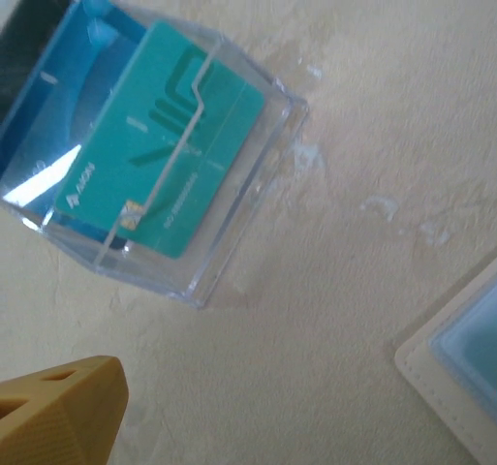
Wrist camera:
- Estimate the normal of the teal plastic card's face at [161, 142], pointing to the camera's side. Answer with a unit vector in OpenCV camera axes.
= [0.33, 0.21, -0.92]
